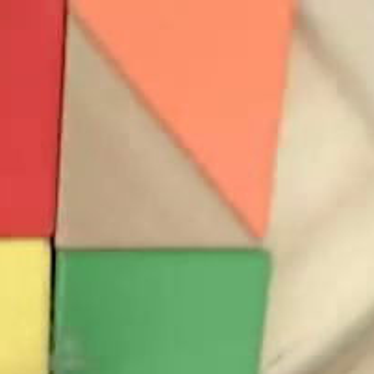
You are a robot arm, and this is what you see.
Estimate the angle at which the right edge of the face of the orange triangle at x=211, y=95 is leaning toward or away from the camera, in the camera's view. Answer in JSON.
{"direction": "away", "degrees": 14}

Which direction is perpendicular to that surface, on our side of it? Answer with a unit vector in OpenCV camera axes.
x=0.23, y=0.07, z=-0.97

